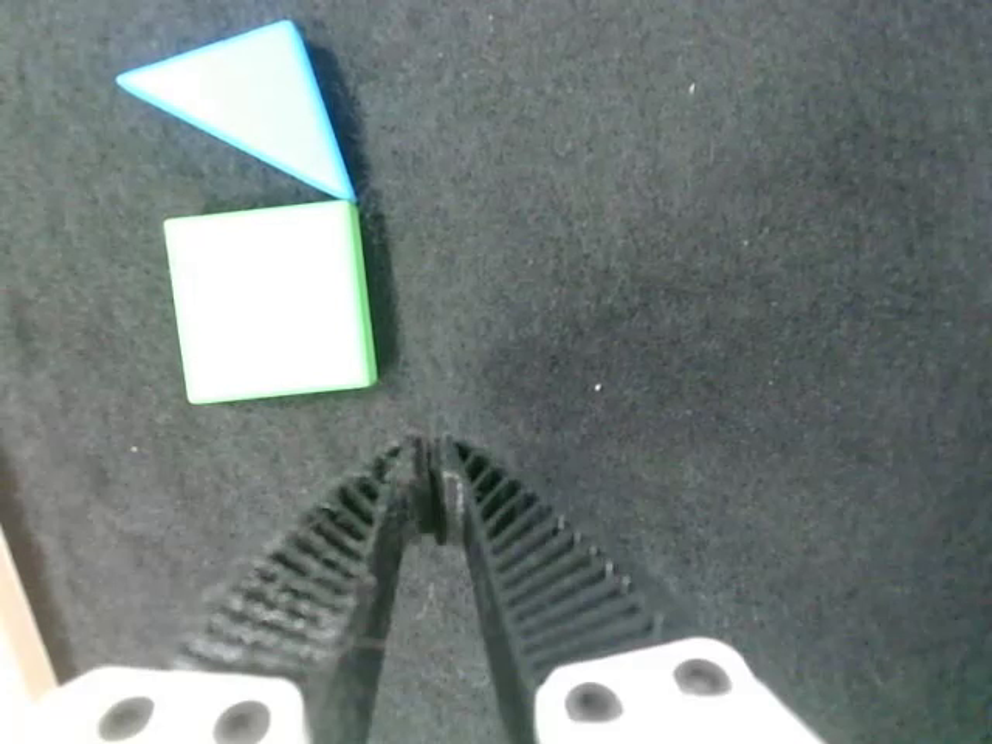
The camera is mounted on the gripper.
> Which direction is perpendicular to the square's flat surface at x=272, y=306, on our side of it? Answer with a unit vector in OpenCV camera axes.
[-0.04, 0.11, -0.99]
